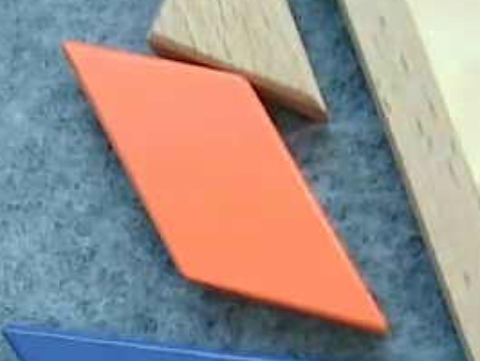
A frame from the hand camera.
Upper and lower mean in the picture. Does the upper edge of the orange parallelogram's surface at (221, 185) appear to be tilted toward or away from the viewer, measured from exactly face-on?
away

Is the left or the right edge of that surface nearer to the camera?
right

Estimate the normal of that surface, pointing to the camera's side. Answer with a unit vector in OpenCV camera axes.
(-0.19, -0.29, -0.94)

